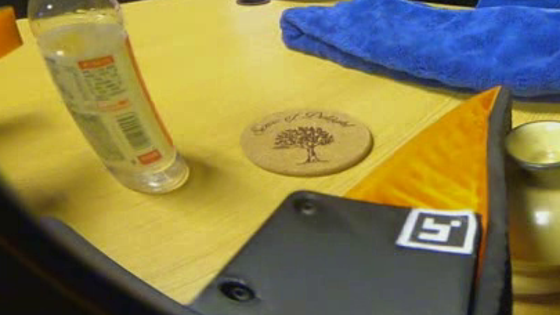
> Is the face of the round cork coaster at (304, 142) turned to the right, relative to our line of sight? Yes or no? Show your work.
Normal (right, down, forward): [-0.21, -0.77, -0.59]
Result: no
